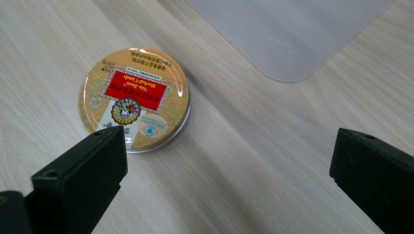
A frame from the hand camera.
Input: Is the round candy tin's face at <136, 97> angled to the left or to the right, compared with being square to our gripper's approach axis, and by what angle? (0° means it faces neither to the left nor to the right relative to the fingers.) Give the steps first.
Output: Normal (right, down, forward): x=0.01, y=-0.29, z=-0.96
Fingers: x=-0.01, y=-0.31, z=0.95
Result: 0°.
